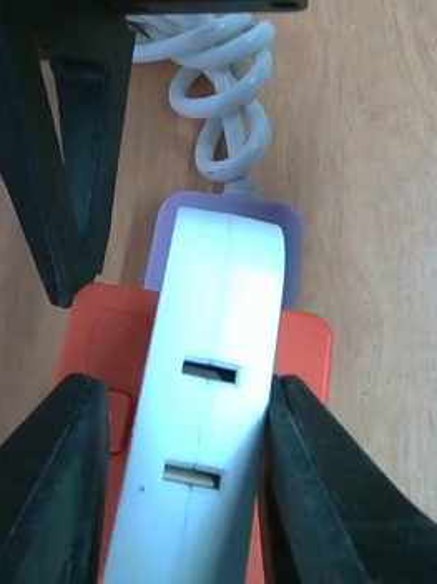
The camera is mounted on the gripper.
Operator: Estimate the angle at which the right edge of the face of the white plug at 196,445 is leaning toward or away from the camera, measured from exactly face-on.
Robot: away from the camera by 3 degrees
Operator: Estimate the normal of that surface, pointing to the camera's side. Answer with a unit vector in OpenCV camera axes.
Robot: [0.08, -0.27, -0.96]
